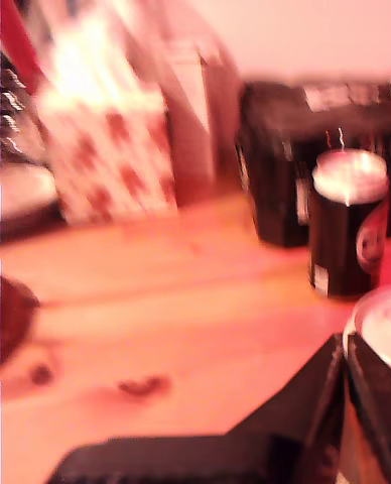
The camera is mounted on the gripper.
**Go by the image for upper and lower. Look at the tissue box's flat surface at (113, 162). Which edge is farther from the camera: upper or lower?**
The lower edge

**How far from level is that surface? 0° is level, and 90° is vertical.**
88 degrees

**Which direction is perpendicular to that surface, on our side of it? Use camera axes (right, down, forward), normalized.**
[0.08, 0.48, -0.88]

